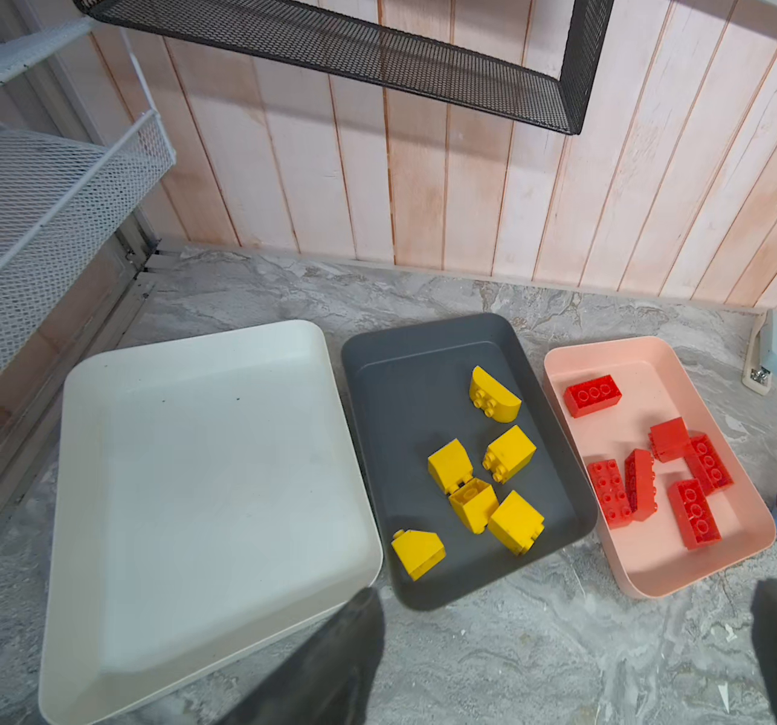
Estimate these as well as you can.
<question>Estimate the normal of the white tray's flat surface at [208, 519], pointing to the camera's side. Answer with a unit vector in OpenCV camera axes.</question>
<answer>(-0.08, -0.61, -0.79)</answer>
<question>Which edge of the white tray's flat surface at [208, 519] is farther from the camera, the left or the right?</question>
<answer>Left</answer>
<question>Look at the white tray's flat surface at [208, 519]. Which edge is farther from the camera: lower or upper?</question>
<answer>Upper</answer>
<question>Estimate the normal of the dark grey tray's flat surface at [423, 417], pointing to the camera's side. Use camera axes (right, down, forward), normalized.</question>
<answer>(-0.07, -0.62, -0.78)</answer>
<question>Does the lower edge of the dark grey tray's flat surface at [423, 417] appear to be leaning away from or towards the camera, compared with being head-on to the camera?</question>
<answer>Towards</answer>
